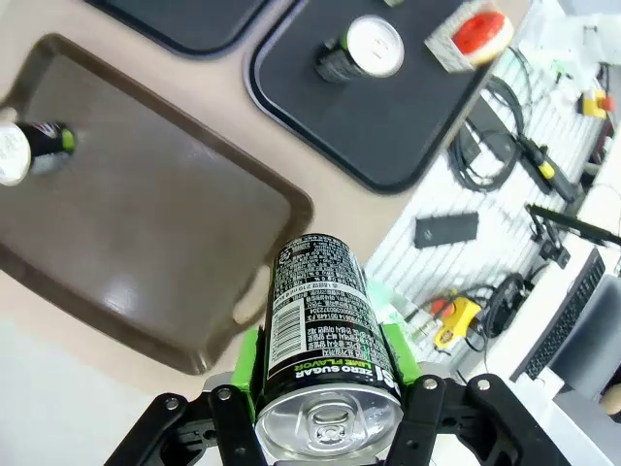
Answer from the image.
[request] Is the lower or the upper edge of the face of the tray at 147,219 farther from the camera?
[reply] The lower edge
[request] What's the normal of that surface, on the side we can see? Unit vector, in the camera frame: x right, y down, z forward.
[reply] (0.26, 0.31, -0.92)
